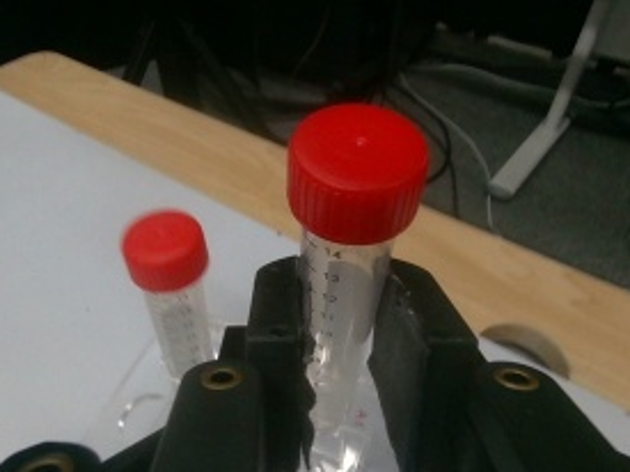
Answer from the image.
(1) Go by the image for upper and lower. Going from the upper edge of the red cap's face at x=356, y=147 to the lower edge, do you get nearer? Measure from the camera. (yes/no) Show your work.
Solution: Normal (right, down, forward): [0.04, -0.63, -0.77]
Result: Yes.
